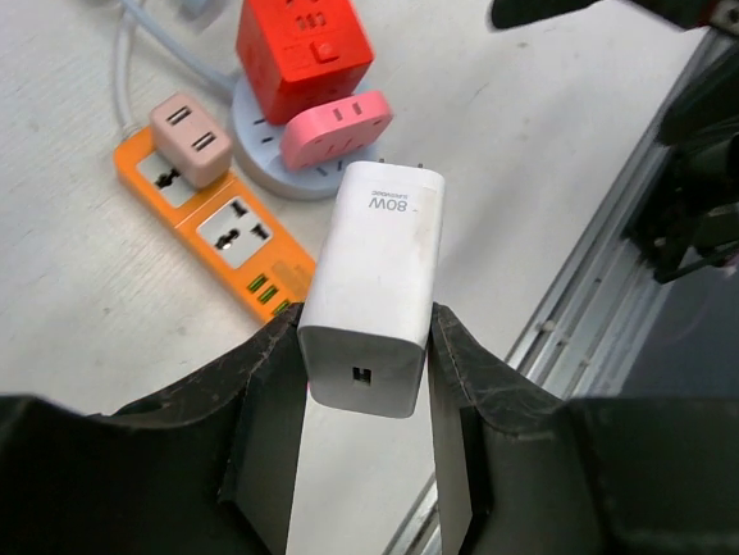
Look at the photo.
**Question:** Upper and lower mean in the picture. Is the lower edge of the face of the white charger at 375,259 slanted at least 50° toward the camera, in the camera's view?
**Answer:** no

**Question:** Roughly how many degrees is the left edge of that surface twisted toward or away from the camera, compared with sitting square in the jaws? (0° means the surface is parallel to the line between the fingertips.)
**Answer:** 2° toward the camera

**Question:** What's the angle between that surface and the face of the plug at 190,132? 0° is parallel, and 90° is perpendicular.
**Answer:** 31°

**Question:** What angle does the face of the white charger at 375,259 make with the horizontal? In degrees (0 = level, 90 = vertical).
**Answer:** 33°

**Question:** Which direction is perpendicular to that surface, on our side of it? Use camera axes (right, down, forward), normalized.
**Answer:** (0.00, -0.54, -0.84)

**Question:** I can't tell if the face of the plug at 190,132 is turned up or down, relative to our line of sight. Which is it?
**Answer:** up

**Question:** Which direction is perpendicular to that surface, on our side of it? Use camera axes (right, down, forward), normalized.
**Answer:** (0.31, -0.12, -0.94)

